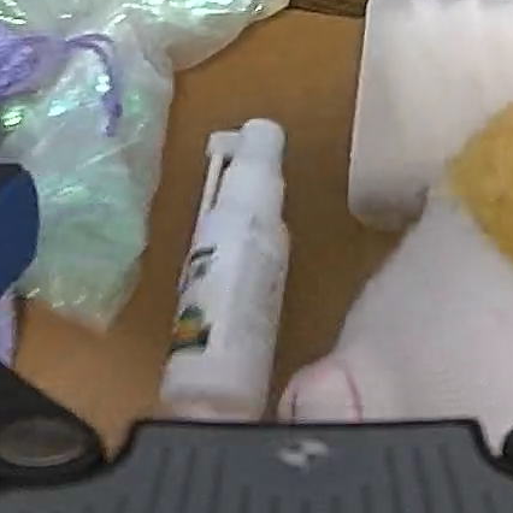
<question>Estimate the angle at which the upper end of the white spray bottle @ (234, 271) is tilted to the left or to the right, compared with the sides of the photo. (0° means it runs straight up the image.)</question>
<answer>Right by 7°.</answer>
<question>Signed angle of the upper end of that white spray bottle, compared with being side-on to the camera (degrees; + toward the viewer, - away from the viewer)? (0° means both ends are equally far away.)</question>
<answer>-36</answer>
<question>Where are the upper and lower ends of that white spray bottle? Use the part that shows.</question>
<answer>(254, 117) and (214, 423)</answer>
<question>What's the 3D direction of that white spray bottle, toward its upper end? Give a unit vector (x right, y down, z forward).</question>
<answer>[0.09, -0.81, 0.58]</answer>
